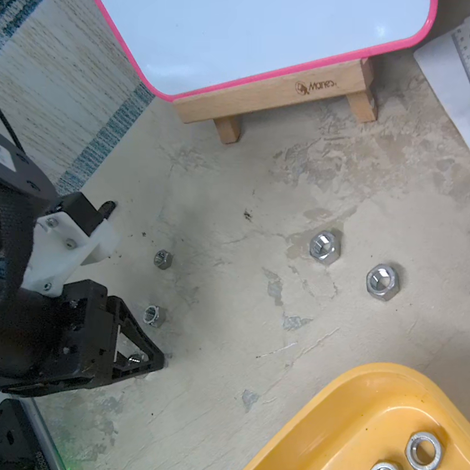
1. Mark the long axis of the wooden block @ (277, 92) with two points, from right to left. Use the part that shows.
(372, 74) and (175, 112)
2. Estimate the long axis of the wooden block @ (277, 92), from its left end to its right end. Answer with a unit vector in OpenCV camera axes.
(0.78, -0.08, -0.62)
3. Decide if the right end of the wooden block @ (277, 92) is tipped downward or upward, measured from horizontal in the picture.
Up.
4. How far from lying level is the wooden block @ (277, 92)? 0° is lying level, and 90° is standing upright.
1°.
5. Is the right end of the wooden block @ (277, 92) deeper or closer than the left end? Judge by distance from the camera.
Closer.
